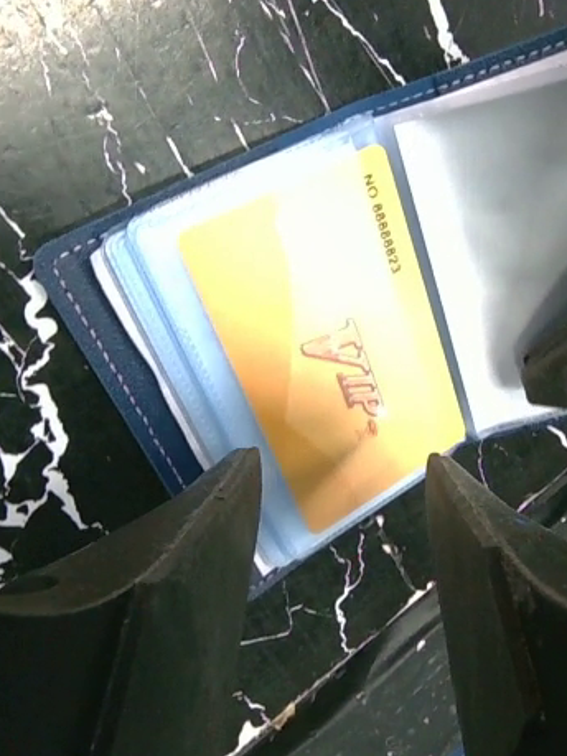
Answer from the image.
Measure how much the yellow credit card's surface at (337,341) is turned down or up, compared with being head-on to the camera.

14° down

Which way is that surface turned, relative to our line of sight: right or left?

right

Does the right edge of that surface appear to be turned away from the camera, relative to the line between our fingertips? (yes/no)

yes

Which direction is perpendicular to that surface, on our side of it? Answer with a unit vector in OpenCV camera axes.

[0.38, 0.27, -0.88]

